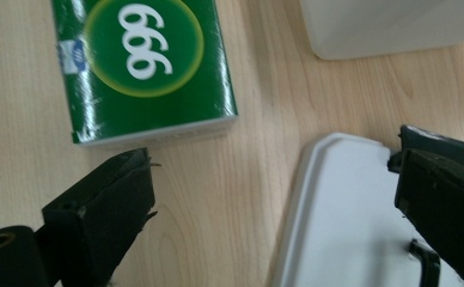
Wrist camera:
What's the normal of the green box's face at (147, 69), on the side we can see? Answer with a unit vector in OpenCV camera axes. [0.10, -0.06, -0.99]
